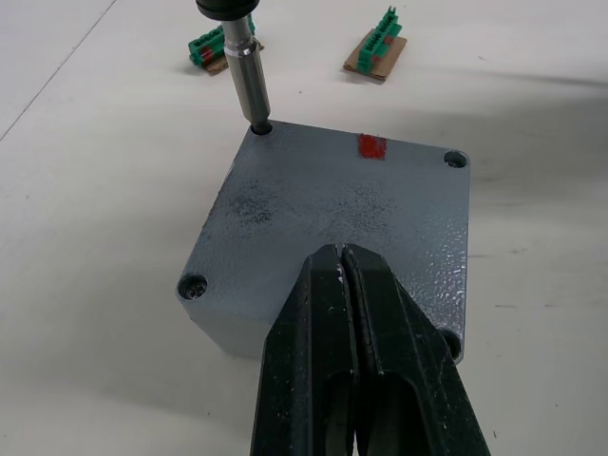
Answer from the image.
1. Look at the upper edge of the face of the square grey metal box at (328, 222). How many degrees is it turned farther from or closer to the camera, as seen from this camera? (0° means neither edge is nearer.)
farther by 32 deg
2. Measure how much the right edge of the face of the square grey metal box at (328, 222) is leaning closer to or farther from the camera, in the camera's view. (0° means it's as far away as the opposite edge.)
farther by 4 deg
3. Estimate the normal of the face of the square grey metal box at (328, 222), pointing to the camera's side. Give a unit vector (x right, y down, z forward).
[0.01, -0.52, -0.86]
